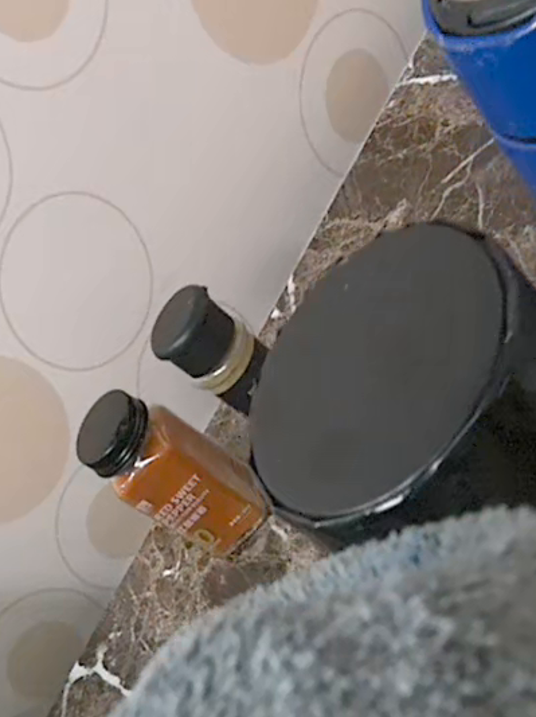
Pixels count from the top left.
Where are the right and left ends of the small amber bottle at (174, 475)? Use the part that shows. (260, 530) and (84, 417)
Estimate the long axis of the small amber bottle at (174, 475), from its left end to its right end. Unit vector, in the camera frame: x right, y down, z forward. [0.70, 0.52, 0.50]
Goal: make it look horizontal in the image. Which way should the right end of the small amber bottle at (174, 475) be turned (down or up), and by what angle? turn it 33° up
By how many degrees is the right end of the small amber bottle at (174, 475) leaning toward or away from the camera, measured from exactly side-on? 29° away
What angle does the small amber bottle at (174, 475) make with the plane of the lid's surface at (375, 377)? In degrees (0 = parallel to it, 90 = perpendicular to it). 85°
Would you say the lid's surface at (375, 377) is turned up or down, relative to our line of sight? up
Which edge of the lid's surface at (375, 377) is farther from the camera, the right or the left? left
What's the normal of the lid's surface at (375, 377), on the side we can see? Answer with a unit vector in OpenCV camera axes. [-0.66, -0.49, -0.57]
